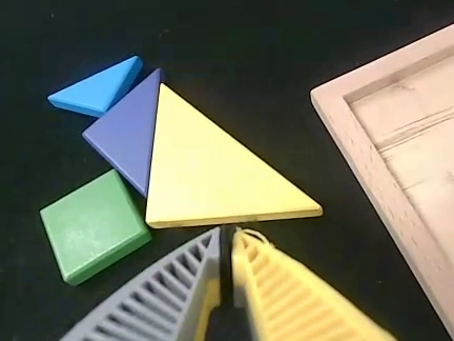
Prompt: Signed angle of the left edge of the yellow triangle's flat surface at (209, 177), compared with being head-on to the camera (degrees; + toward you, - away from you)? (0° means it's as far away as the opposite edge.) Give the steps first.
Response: Normal (right, down, forward): x=-0.25, y=-0.43, z=-0.87
Result: -18

